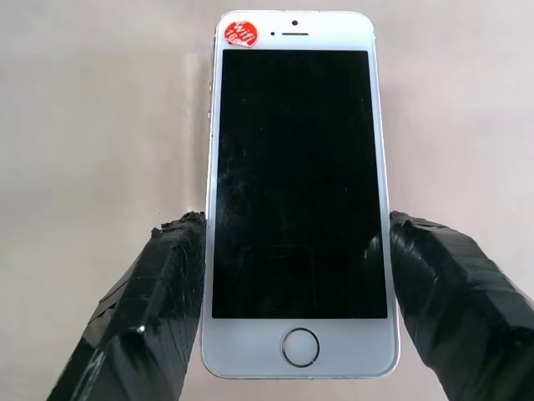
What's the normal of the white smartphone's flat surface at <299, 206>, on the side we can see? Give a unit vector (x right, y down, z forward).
x=-0.01, y=-0.25, z=-0.97

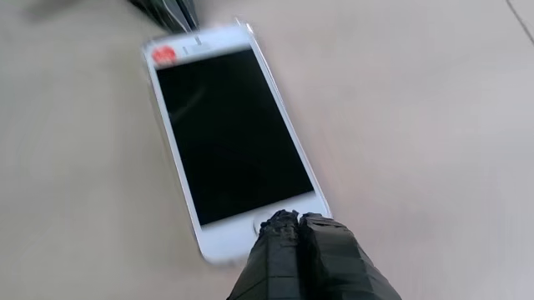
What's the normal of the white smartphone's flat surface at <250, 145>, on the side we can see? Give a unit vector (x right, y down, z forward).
x=0.06, y=-0.46, z=-0.89

